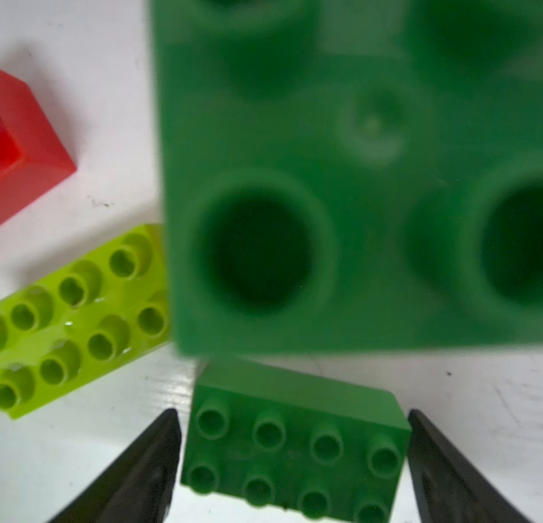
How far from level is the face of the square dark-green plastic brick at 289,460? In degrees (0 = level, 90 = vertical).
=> 5 deg.
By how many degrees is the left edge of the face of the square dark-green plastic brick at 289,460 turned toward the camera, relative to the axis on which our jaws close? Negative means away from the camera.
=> 0
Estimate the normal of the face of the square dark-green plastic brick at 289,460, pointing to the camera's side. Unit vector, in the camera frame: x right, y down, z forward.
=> (-0.05, 0.03, -1.00)
